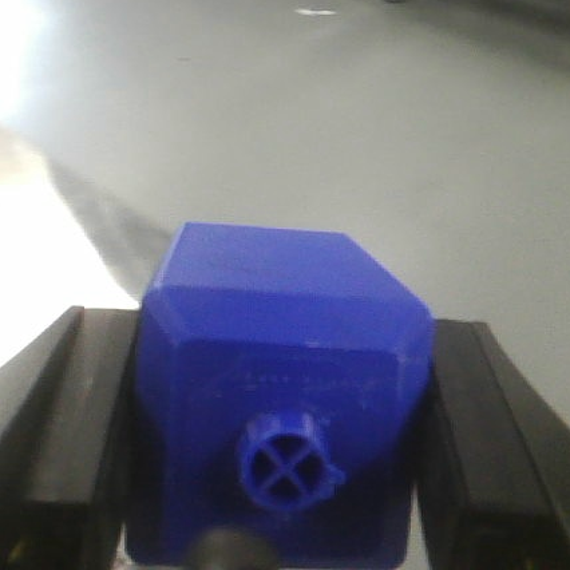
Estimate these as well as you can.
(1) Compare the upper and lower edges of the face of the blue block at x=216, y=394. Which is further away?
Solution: Lower.
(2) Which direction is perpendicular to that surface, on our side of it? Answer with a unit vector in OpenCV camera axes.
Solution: x=0.13, y=0.38, z=-0.91
